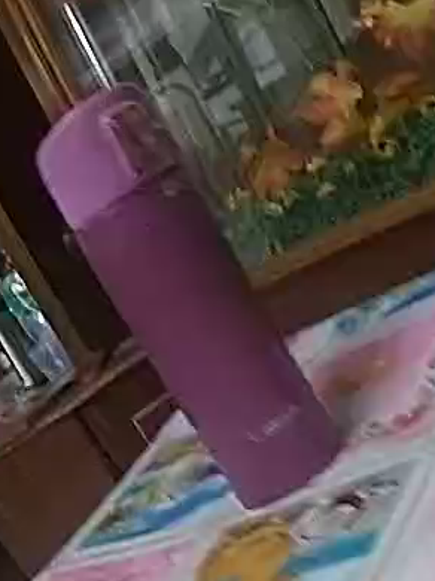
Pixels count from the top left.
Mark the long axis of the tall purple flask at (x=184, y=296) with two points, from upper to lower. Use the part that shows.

(x=76, y=103) and (x=302, y=489)

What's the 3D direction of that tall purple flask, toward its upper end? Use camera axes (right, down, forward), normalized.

(-0.51, -0.85, -0.15)

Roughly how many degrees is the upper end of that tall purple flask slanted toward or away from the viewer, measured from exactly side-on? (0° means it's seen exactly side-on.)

toward the viewer by 8 degrees

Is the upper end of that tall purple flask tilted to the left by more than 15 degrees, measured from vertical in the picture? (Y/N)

Y

